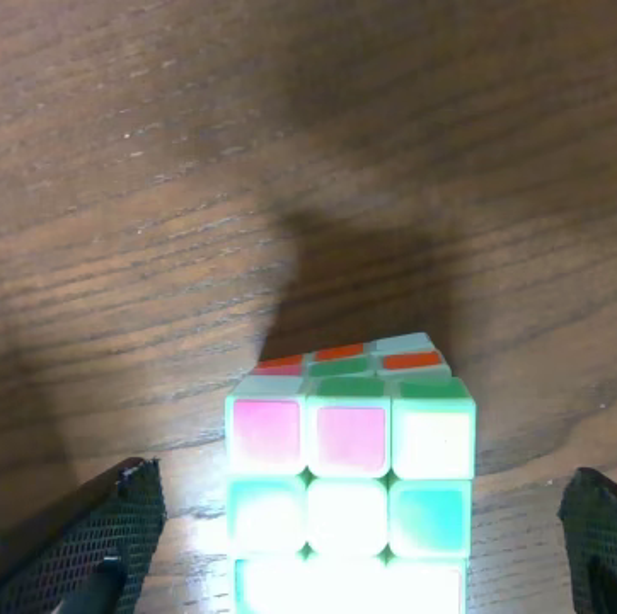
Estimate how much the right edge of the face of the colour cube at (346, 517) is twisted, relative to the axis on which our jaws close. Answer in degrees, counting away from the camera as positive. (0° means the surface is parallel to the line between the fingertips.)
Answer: -3
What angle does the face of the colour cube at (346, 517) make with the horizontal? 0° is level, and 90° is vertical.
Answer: 2°.
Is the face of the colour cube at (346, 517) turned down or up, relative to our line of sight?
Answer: Down.
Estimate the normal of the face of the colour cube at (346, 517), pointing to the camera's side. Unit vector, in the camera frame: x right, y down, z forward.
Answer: x=-0.15, y=0.11, z=-0.98
